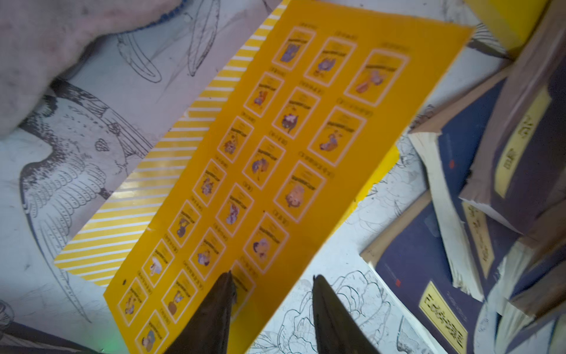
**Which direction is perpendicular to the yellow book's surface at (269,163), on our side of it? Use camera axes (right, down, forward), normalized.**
x=-0.44, y=-0.23, z=-0.87

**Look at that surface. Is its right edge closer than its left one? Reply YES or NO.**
YES

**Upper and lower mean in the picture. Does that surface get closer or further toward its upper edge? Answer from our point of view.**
further

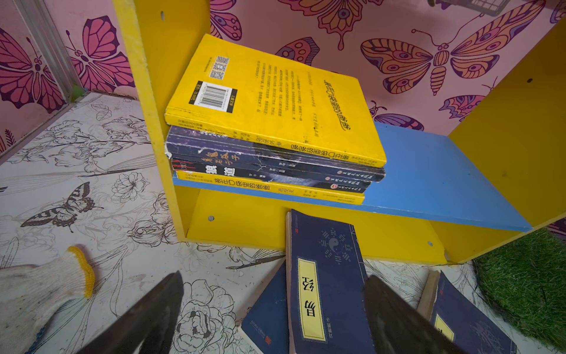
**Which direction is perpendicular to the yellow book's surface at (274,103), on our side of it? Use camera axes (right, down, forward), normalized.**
x=0.27, y=-0.55, z=-0.79

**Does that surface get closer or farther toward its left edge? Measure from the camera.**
closer

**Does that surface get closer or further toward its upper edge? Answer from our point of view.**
further

